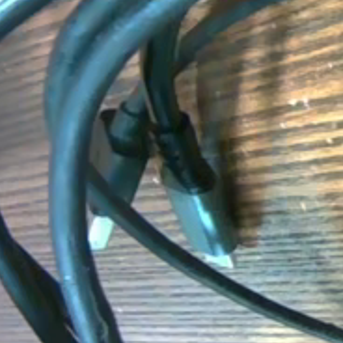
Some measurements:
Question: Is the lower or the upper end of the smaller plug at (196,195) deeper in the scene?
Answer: lower

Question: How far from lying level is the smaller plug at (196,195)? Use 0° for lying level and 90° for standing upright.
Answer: 5°

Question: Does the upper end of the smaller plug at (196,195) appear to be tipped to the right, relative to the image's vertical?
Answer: nope

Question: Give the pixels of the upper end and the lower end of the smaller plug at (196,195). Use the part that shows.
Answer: (166,119) and (225,269)

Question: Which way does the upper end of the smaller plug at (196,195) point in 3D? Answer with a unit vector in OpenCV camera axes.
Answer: (-0.29, -0.79, -0.55)

